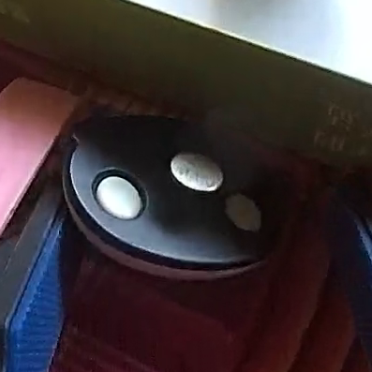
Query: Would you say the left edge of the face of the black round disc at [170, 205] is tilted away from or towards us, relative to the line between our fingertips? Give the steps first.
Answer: Normal (right, down, forward): (0.27, -0.54, -0.80)
Line between the fingertips: (1.00, 0.01, -0.02)
Result: Towards us
